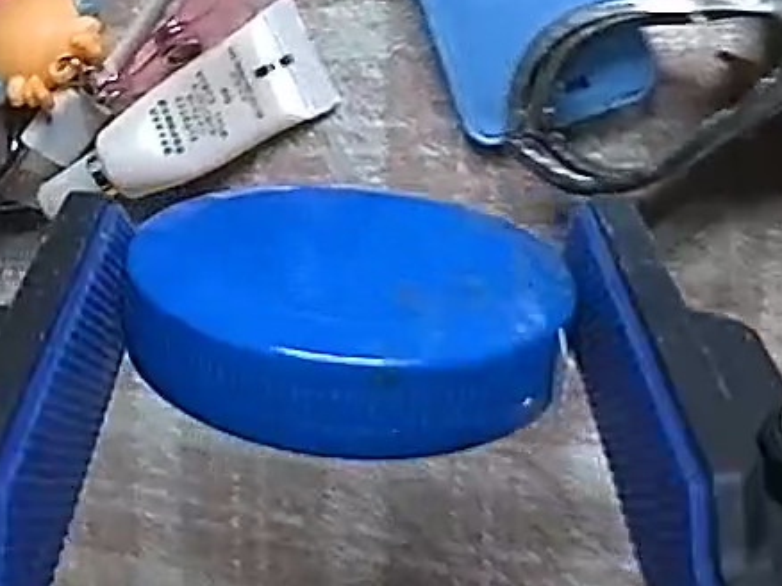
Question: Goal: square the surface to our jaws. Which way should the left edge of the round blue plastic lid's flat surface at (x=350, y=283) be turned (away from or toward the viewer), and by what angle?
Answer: Turn it 3° away from the viewer.

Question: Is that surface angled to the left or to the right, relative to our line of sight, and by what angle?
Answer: 7° right.

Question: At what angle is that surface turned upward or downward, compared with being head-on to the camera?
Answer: 65° up.

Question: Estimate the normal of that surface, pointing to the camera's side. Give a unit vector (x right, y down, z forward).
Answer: (0.06, -0.90, -0.43)

